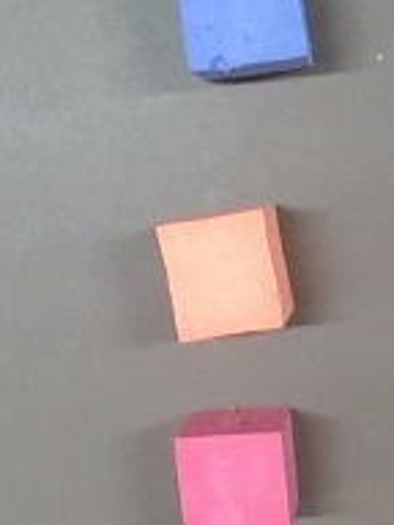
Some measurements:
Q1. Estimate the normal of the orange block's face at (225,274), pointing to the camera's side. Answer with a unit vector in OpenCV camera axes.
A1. (-0.15, 0.06, -0.99)

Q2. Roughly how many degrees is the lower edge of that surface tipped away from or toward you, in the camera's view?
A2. Away by 4 deg.

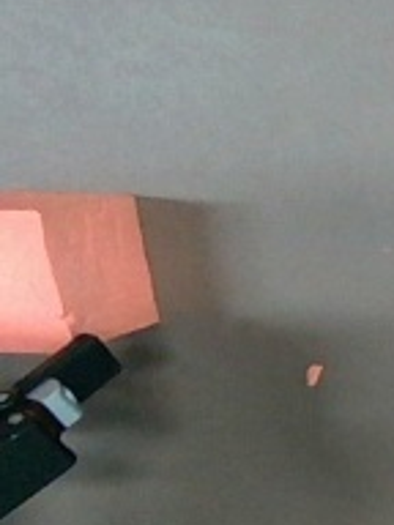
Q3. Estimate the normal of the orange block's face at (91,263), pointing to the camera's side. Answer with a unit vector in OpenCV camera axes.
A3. (0.87, -0.06, -0.49)

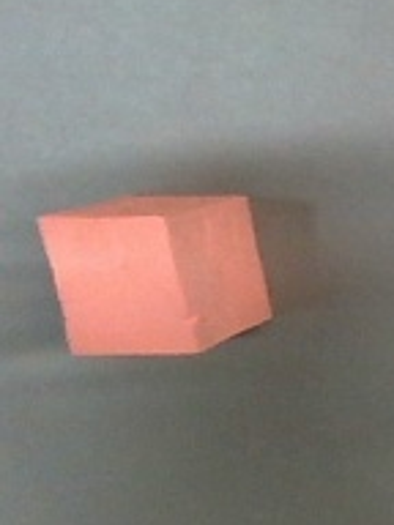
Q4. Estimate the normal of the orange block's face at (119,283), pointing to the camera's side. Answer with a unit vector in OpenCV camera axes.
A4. (-0.55, 0.22, -0.80)

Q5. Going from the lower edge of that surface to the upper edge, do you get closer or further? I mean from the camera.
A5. Closer.

